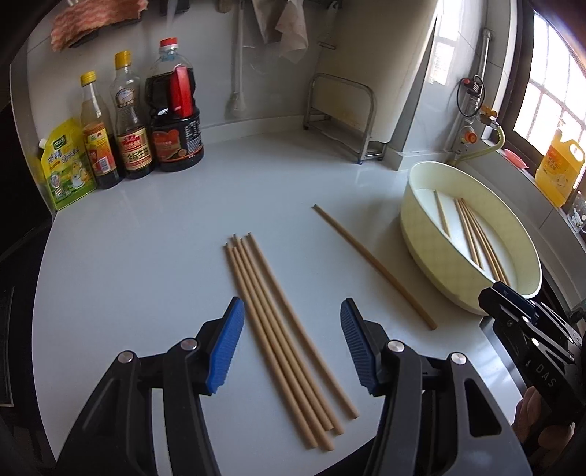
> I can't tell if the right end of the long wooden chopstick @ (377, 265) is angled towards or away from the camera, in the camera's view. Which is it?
Towards the camera.
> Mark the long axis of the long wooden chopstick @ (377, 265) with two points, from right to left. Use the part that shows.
(437, 327) and (313, 205)
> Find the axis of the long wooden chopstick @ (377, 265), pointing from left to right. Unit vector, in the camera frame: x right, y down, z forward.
x=0.57, y=0.63, z=-0.52
